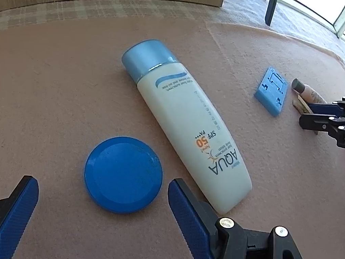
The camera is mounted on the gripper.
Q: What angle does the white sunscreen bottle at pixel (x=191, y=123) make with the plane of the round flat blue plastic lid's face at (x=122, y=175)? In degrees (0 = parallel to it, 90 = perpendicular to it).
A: 2 degrees
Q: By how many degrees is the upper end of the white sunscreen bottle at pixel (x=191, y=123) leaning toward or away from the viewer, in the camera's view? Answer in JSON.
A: {"direction": "away", "degrees": 9}
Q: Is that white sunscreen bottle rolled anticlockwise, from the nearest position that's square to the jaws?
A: yes
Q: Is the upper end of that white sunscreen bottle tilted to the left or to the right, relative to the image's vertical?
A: left
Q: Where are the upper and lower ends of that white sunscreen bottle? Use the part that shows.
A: (x=134, y=44) and (x=238, y=207)
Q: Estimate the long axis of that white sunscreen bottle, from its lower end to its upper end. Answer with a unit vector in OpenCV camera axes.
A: [-0.53, -0.83, 0.15]
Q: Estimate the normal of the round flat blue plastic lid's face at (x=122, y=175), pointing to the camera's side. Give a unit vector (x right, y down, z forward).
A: [0.32, -0.41, -0.86]
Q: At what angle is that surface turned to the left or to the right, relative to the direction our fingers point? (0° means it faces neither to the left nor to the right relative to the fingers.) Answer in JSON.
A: {"direction": "right", "degrees": 1}
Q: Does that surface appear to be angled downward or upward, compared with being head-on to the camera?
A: up
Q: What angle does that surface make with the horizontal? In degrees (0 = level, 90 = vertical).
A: 2 degrees
